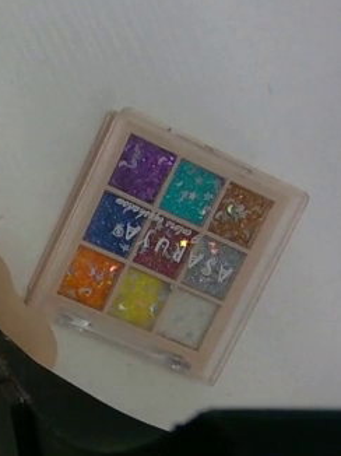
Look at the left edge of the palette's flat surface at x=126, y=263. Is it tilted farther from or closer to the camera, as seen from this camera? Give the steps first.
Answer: Normal (right, down, forward): (0.50, 0.16, -0.85)
Result: closer
